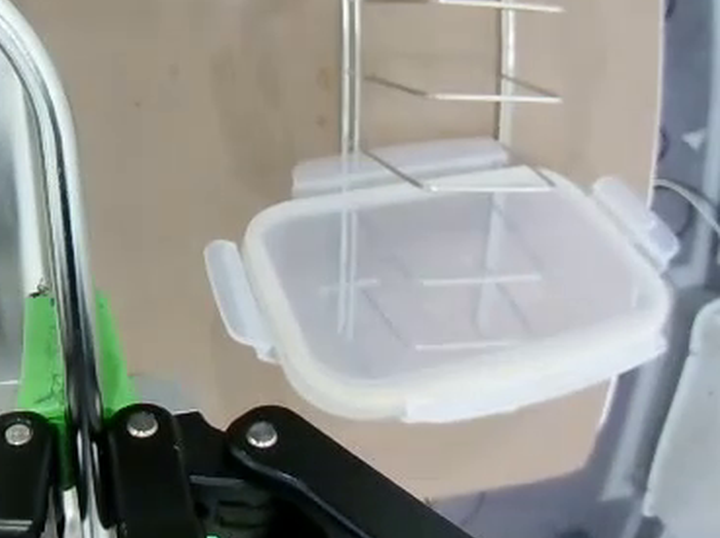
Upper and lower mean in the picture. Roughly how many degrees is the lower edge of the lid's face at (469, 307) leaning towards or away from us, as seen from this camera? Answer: towards by 57 degrees
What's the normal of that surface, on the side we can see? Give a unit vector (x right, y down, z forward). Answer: (0.04, -0.86, -0.51)
